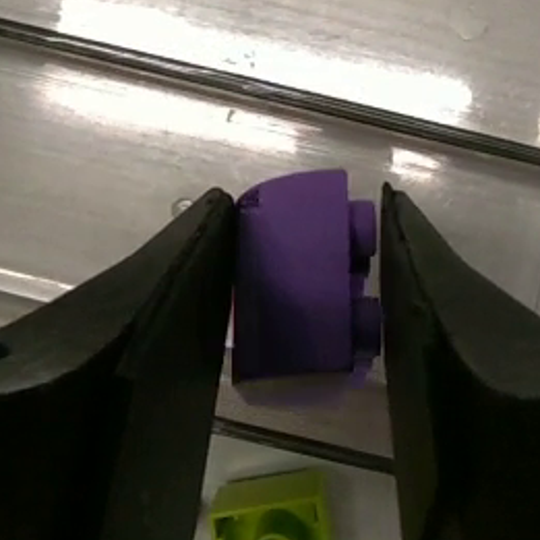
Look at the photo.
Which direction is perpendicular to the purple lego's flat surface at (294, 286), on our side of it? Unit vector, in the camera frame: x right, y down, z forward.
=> [-0.26, -0.10, -0.96]
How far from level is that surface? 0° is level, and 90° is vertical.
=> 17°
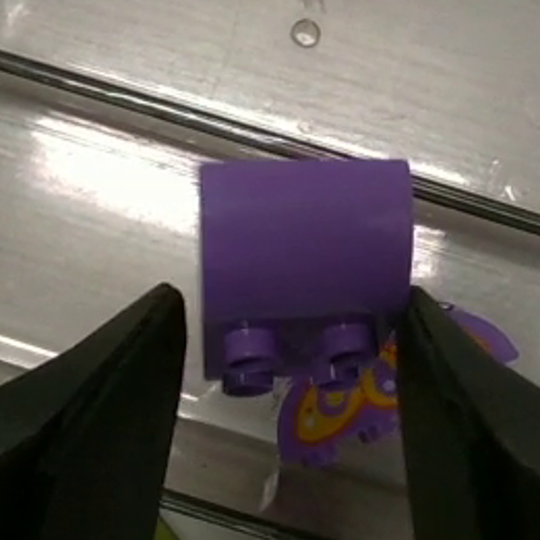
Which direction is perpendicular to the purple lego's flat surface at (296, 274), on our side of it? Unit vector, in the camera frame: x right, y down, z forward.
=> [0.02, 0.29, -0.96]
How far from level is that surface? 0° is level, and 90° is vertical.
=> 17°
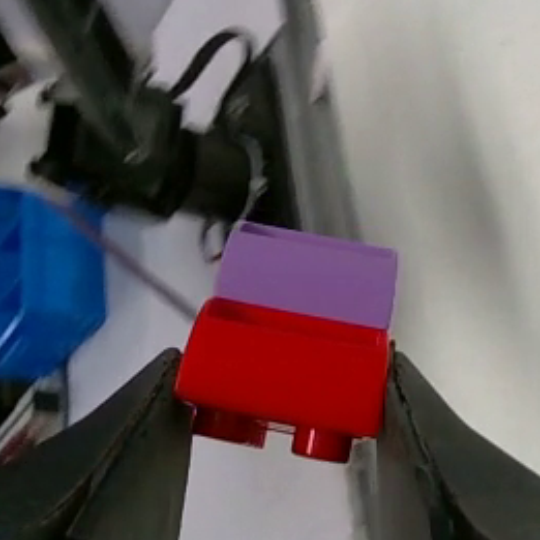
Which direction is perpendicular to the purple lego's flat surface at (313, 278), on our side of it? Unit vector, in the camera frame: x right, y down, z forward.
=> [0.02, -0.50, -0.86]
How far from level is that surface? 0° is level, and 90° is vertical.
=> 61°
